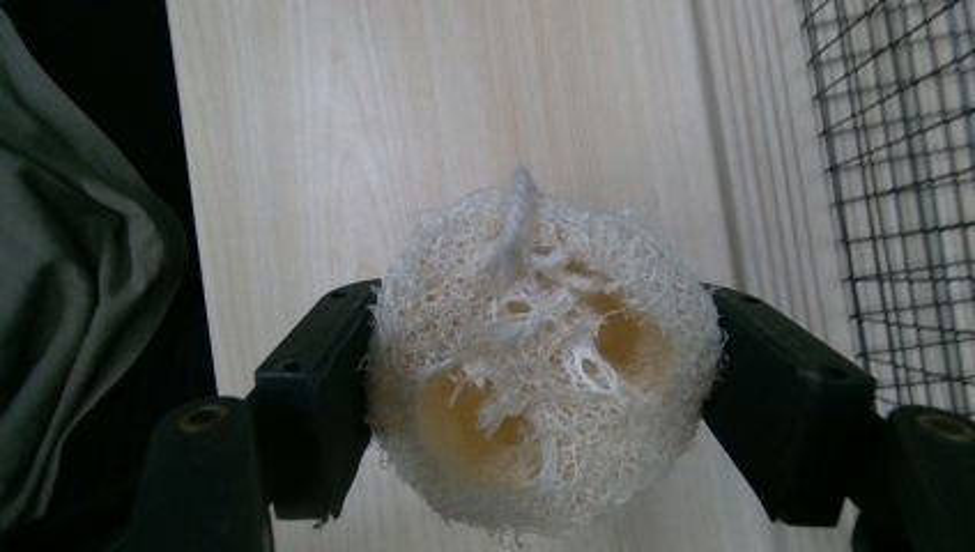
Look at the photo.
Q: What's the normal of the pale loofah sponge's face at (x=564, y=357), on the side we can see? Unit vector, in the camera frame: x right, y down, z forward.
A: (0.04, 0.07, -1.00)
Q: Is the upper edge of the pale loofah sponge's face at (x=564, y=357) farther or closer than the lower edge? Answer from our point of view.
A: closer
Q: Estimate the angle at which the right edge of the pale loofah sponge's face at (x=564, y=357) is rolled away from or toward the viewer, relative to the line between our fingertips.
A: 2 deg away
